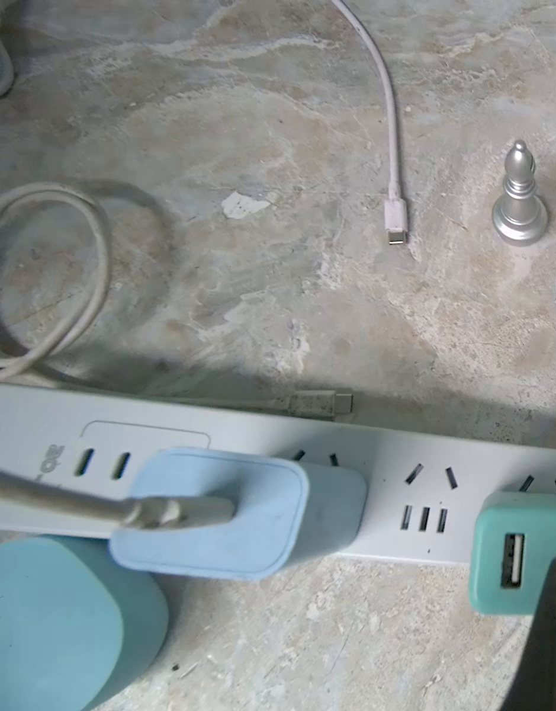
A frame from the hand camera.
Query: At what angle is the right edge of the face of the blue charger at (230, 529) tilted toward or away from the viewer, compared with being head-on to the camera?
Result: 31 degrees toward the viewer.
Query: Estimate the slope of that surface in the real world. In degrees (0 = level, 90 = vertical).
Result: 3 degrees.
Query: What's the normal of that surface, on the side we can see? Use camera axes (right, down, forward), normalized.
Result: [-0.46, -0.26, -0.85]
